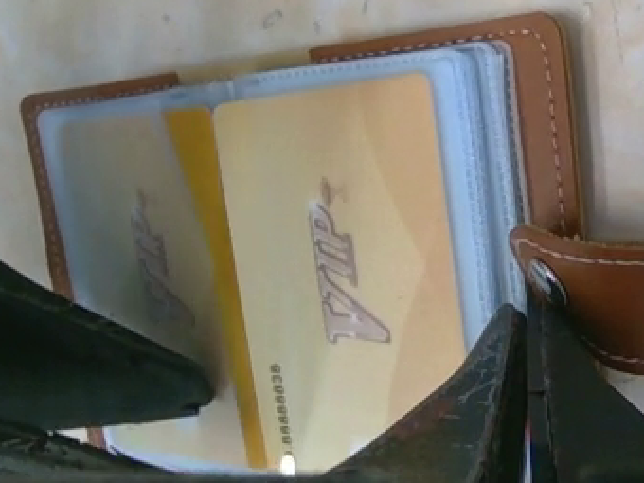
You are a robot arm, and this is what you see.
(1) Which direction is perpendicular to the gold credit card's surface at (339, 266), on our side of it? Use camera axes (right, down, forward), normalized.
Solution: (-0.68, 0.19, -0.71)
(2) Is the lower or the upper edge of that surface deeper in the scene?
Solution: Lower.
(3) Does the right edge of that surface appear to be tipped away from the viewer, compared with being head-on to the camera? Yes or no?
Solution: No.
